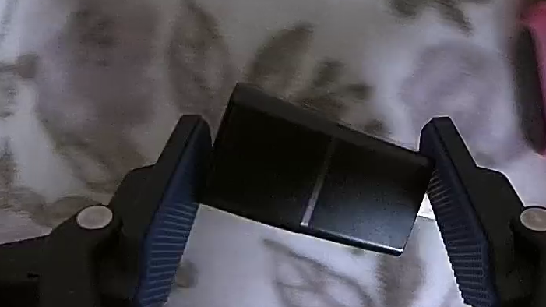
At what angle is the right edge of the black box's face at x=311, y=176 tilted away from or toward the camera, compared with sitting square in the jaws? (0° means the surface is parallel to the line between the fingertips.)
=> Away by 3°
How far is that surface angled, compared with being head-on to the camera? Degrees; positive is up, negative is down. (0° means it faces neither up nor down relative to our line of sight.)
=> -17
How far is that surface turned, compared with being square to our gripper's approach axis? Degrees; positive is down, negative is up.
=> -20
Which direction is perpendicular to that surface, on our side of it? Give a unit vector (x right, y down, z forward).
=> x=-0.01, y=0.25, z=-0.97
